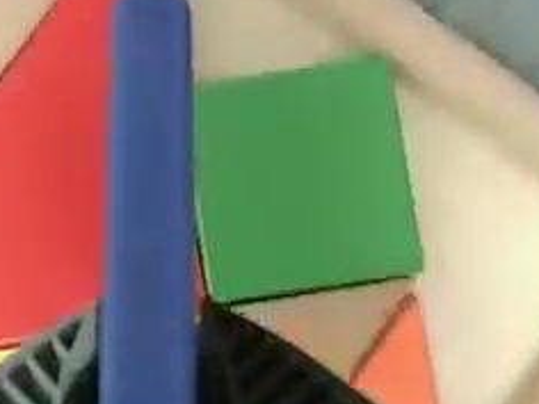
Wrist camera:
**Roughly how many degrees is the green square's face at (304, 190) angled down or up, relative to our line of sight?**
up by 5°

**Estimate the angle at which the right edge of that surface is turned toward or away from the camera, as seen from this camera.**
away by 5°

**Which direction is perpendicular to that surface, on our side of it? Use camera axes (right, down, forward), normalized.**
x=0.05, y=-0.08, z=-1.00

